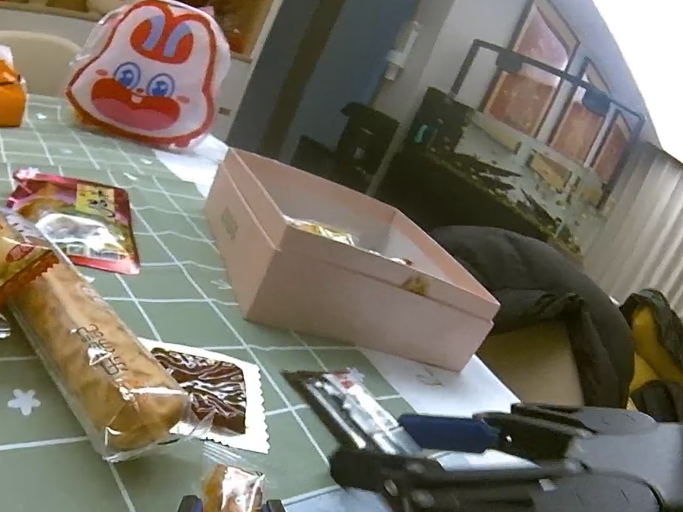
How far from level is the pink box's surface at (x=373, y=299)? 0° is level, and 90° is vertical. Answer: 86 deg.
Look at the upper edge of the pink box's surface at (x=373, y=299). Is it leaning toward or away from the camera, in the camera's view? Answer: Toward.
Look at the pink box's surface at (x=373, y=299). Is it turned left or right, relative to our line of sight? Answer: Right.
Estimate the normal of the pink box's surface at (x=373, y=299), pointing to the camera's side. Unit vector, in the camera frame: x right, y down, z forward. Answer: x=0.38, y=0.39, z=-0.84
